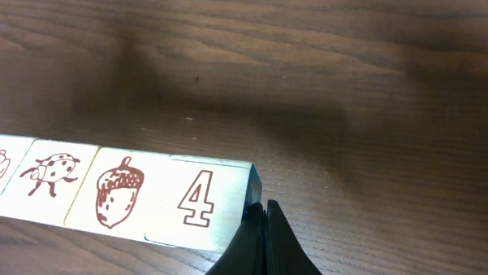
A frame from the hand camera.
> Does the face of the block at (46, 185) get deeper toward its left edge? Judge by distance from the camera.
yes
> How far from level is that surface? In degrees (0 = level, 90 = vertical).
12 degrees
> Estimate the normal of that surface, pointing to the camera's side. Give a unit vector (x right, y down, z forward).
[-0.28, -0.38, -0.88]
